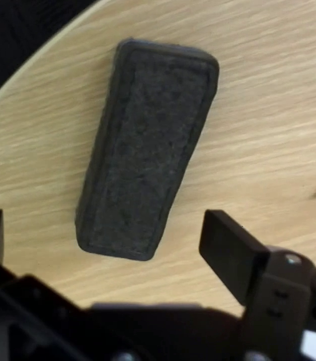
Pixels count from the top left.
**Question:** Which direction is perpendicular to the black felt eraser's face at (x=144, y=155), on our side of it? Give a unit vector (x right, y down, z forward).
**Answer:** [0.19, 0.43, -0.88]

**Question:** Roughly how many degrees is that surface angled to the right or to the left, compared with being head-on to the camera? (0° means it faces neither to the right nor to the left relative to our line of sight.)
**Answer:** Right by 10°

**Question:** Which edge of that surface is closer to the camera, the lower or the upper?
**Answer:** Upper

